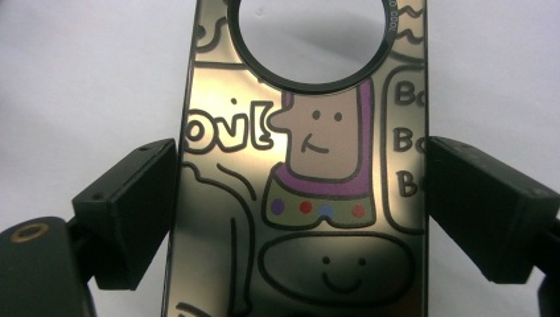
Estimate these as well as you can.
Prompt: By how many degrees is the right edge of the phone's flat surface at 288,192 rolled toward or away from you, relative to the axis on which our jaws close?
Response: toward by 1 deg

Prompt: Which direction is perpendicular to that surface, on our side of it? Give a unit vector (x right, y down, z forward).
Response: x=-0.01, y=-0.13, z=-0.99

